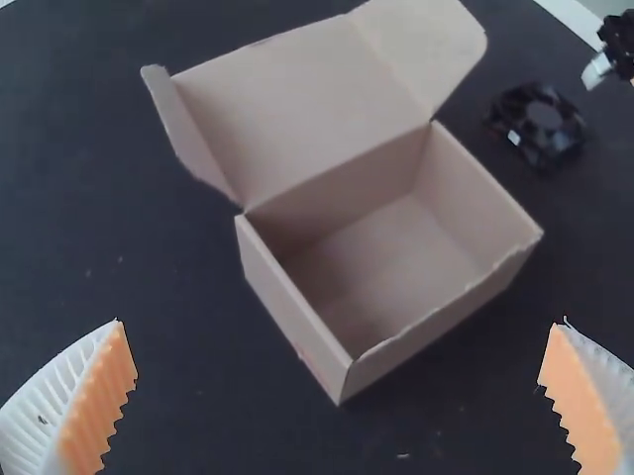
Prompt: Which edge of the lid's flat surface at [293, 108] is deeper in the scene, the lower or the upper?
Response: the upper edge

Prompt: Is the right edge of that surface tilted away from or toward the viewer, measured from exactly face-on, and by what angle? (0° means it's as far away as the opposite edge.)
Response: 7° away from the viewer

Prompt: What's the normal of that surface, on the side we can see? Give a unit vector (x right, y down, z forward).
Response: (0.14, -0.32, -0.94)

